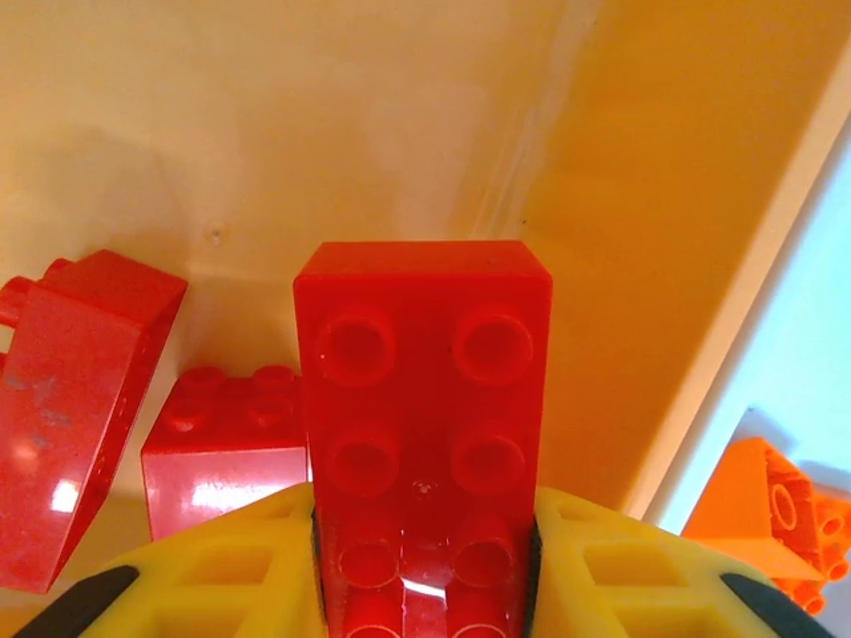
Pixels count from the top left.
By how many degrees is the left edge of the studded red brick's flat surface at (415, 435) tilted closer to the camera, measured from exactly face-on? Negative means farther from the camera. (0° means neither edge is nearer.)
0
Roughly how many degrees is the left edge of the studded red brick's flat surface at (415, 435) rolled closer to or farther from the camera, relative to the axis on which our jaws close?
closer by 2 degrees
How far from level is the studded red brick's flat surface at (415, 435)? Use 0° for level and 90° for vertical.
10 degrees
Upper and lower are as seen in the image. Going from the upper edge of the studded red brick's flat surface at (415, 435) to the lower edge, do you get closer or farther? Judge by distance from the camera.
farther
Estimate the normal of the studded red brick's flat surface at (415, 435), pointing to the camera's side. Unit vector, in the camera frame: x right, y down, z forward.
[0.02, 0.29, -0.96]
